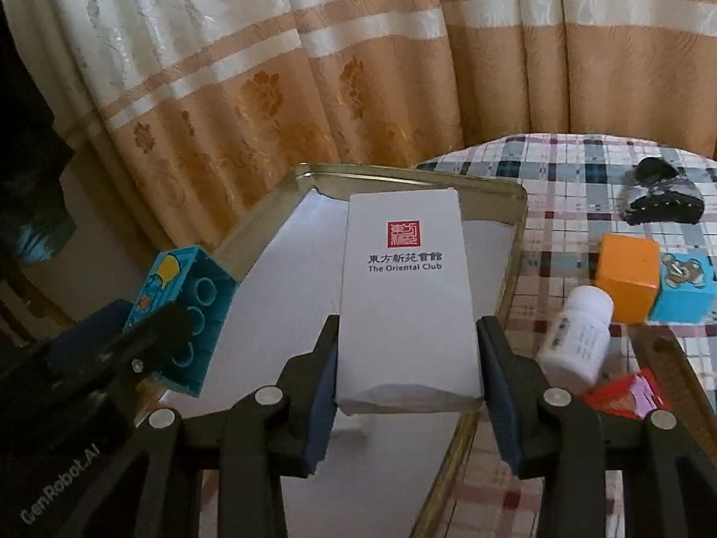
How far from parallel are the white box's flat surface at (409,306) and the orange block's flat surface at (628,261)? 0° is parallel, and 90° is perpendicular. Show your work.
Normal (right, down, forward): (-0.19, -0.51, -0.84)
Other normal: (-0.30, -0.63, -0.71)
Result: 12°
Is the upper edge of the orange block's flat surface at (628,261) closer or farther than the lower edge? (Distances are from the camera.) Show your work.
Normal (right, down, forward): (-0.30, -0.63, -0.71)
Result: Farther
